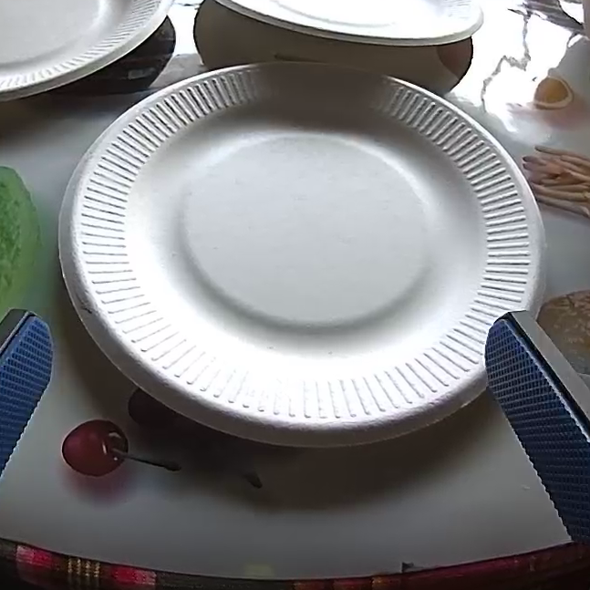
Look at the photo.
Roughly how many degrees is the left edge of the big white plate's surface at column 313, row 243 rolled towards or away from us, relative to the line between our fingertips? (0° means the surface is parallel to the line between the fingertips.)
Towards us by 2°.

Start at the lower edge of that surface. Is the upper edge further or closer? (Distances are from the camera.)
Further.

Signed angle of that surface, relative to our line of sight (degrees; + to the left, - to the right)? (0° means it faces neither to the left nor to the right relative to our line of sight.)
-8

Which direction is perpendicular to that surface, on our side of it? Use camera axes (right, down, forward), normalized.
[0.09, -0.54, -0.84]

